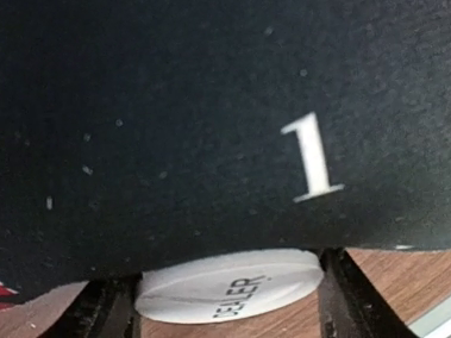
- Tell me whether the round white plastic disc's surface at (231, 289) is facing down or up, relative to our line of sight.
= down
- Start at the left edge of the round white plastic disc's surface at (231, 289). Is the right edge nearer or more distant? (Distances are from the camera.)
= more distant
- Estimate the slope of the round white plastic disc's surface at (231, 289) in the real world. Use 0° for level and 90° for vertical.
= 15°
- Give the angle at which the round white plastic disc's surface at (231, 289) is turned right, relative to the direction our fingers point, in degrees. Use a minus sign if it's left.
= 9
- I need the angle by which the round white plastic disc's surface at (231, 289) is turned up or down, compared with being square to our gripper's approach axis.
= down by 9°
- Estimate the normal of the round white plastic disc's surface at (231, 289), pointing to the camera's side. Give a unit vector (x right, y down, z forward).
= [0.14, 0.74, -0.66]
